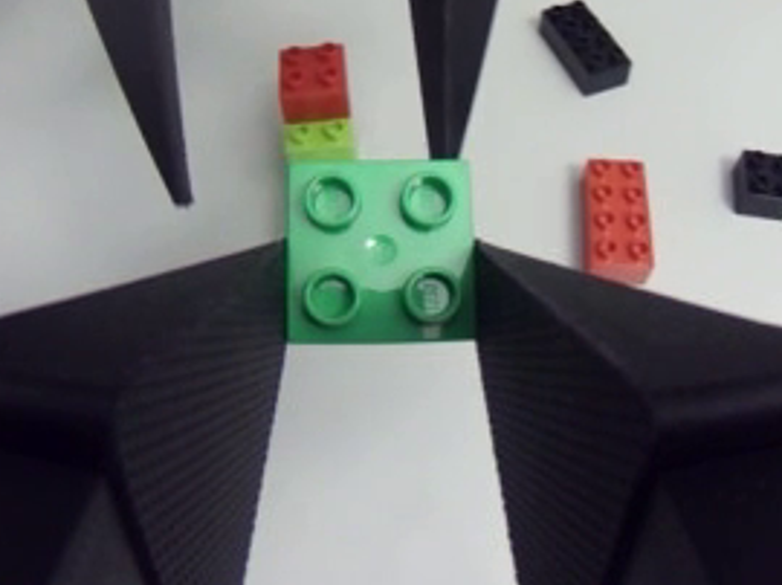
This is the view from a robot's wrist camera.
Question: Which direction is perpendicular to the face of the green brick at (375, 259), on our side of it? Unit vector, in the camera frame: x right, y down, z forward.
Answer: (0.01, 0.01, -1.00)

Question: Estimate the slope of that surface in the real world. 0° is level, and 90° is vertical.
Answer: 27°.

